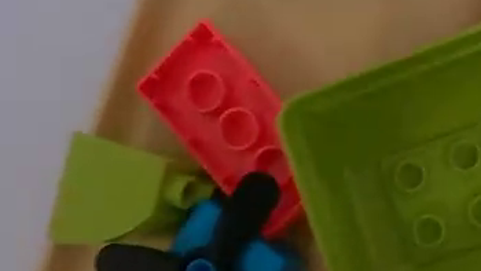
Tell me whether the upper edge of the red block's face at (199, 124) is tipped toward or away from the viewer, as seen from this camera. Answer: away from the viewer
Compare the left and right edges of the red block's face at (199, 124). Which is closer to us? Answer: the right edge
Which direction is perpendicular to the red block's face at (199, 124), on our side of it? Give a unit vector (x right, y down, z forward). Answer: [-0.42, -0.22, -0.88]
